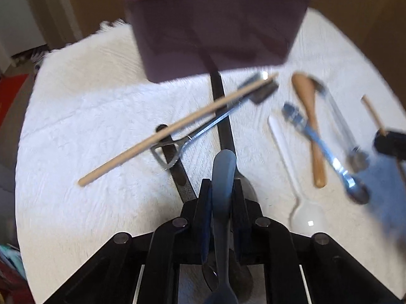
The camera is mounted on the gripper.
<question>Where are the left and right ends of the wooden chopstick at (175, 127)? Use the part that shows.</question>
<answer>(79, 185) and (277, 74)</answer>
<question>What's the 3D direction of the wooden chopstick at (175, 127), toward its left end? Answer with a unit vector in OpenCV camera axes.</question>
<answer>x=-0.84, y=0.51, z=-0.18</answer>
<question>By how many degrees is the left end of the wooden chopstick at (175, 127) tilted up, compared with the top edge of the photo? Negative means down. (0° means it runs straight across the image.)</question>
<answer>-29</answer>
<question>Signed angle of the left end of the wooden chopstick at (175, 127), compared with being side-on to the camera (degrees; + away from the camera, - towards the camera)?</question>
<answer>-10</answer>
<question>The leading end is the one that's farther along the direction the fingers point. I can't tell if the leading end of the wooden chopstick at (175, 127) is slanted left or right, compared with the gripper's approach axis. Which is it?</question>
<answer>right</answer>
